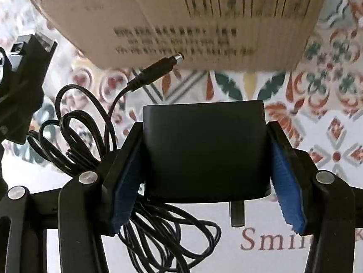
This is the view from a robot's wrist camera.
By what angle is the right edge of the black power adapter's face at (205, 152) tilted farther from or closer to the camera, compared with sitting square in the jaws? closer by 3 deg
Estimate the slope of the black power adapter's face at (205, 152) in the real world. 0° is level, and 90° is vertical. 9 deg
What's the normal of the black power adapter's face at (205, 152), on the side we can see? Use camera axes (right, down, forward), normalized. (-0.14, -0.04, -0.99)
